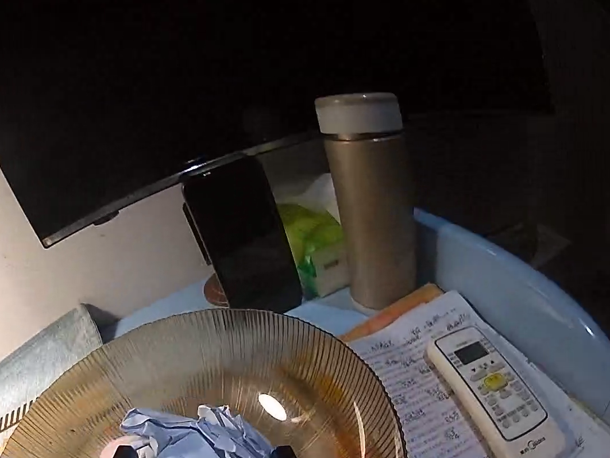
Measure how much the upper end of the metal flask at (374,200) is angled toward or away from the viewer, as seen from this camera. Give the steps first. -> Ends: upper (354,93); lower (381,310)
Axis, lower to upper (right, down, forward): [-0.17, -0.89, -0.42]
Result: toward by 24 degrees
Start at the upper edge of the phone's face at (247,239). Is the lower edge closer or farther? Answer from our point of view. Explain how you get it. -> Normal (right, down, forward): [0.45, 0.16, -0.88]
Result: farther
